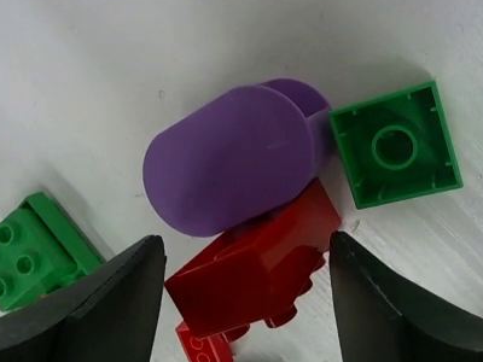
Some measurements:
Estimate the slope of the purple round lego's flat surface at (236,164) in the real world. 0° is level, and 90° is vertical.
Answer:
8°
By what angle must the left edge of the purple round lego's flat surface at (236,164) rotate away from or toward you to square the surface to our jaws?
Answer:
turn it toward me by 22°
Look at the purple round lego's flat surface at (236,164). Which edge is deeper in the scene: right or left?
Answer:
left
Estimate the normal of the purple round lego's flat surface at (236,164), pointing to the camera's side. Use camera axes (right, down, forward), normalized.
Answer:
(-0.41, 0.13, -0.90)
